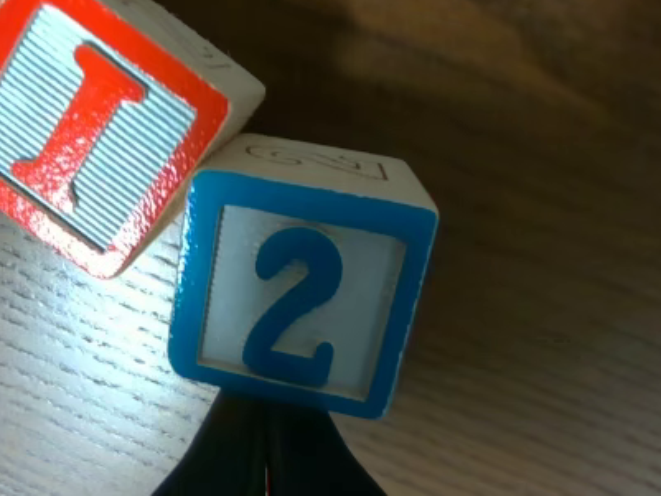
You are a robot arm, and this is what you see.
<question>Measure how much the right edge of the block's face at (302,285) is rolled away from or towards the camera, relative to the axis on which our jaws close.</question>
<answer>5° towards</answer>
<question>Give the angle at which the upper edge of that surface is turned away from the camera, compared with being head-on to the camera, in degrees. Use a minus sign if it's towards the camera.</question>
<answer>-23</answer>
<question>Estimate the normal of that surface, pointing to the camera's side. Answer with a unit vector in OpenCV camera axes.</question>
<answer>[0.03, 0.32, -0.95]</answer>
